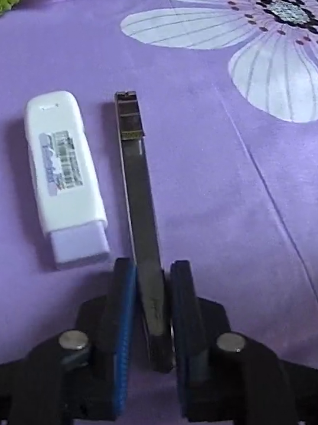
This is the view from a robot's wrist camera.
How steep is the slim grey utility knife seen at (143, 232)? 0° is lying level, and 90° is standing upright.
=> 1°
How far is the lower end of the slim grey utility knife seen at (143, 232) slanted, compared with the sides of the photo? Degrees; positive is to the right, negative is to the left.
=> 8
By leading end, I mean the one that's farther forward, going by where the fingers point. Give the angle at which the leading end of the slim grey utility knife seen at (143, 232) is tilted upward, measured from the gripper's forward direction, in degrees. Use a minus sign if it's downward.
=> 42
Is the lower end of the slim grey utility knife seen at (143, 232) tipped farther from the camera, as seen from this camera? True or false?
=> false
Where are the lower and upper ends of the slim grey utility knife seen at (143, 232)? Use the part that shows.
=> (165, 372) and (123, 91)
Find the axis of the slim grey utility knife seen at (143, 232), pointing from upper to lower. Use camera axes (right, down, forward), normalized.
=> x=0.15, y=0.88, z=-0.46
